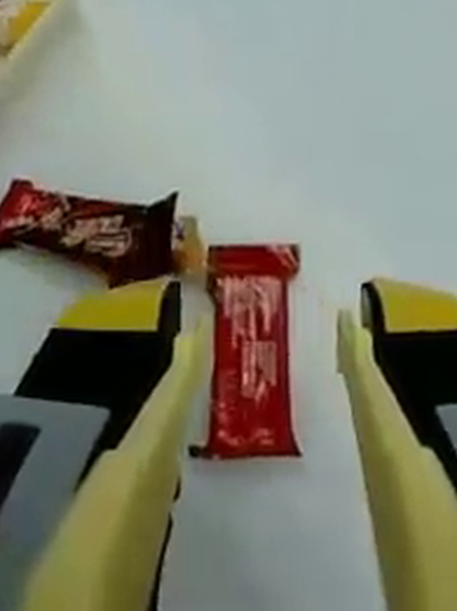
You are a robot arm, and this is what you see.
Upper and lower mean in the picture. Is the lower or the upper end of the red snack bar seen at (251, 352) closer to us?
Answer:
the lower end
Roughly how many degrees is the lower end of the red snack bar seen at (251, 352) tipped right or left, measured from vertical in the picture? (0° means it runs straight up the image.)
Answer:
left by 2 degrees
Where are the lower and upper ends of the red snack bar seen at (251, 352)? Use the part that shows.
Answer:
(247, 460) and (255, 242)
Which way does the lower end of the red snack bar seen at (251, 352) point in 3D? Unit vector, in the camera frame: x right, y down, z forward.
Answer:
(-0.06, 0.94, -0.32)
